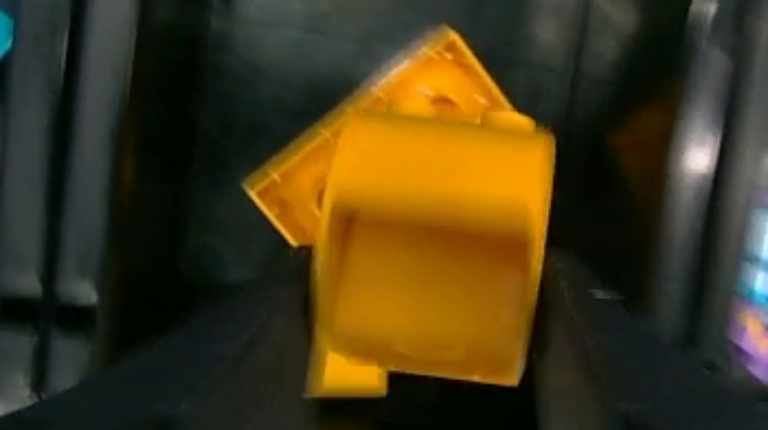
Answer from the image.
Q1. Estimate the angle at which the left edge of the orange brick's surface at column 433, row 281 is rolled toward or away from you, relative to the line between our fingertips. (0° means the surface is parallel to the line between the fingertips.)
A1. 3 degrees away from me

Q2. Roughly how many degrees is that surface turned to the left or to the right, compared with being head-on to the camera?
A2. 5 degrees to the left

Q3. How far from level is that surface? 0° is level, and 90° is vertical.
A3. 14 degrees

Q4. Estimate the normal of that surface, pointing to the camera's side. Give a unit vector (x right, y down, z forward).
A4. x=-0.15, y=0.06, z=-0.99

